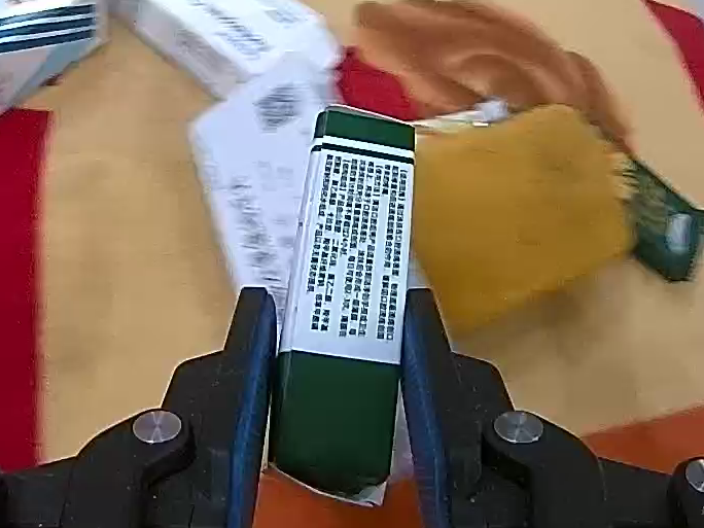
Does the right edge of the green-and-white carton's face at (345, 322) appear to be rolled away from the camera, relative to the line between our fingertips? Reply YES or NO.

YES

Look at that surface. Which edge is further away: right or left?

the right edge

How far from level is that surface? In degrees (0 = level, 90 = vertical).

8 degrees

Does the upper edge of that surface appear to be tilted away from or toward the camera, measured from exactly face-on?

away from the camera

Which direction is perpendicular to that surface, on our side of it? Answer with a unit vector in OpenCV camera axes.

[0.21, -0.32, -0.92]

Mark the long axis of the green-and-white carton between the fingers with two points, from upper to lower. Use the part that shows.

(360, 107) and (328, 504)

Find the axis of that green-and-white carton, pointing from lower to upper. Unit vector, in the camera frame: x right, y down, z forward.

[0.07, -0.94, 0.34]

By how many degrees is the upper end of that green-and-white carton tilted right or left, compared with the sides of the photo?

5 degrees right

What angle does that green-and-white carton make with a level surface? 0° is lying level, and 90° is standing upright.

6 degrees

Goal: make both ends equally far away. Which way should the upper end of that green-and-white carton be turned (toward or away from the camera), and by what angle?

turn it 18 degrees toward the camera

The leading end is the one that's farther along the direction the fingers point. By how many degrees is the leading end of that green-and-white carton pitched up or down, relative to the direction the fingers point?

45 degrees up

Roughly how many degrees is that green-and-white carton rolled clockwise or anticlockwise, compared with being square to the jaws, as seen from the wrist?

7 degrees clockwise

